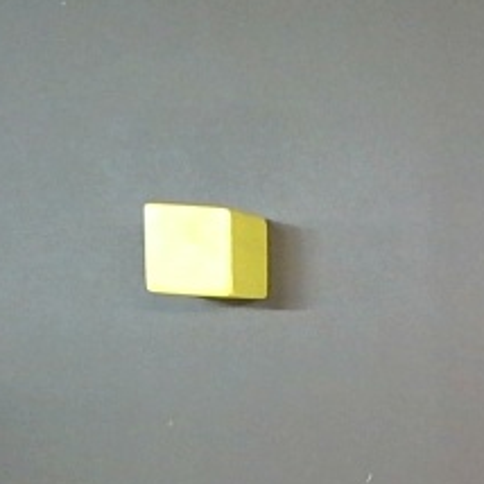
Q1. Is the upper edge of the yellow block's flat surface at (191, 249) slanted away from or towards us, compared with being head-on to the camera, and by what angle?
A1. 3° away

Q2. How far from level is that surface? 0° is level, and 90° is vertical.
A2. 4°

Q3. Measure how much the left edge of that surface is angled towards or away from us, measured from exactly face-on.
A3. 25° away

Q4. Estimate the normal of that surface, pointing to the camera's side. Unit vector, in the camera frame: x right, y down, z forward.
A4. (-0.37, -0.06, -0.93)

